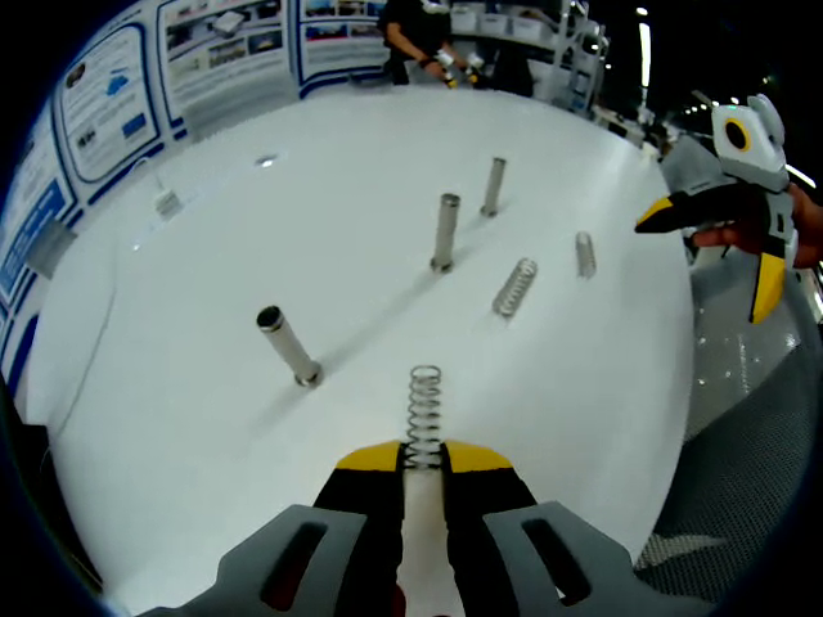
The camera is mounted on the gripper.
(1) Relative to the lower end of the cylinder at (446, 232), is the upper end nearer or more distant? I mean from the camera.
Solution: nearer
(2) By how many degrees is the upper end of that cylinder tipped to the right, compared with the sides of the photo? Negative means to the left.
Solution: 7
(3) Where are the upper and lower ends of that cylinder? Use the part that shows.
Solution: (450, 193) and (441, 272)
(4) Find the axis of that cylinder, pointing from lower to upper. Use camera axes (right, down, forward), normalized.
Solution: [0.01, -0.60, -0.80]
